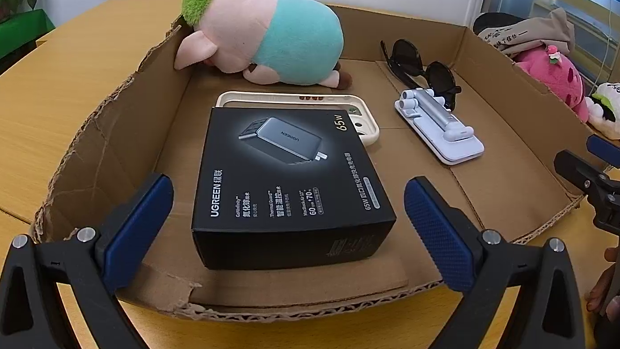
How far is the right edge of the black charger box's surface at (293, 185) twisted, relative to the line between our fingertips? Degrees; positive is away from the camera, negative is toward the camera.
5

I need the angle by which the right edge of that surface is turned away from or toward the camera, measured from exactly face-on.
9 degrees away from the camera

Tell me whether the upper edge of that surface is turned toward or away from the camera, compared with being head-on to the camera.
away from the camera

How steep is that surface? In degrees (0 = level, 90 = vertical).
1 degree

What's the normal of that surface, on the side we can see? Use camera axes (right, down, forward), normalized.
x=0.15, y=-0.67, z=-0.72

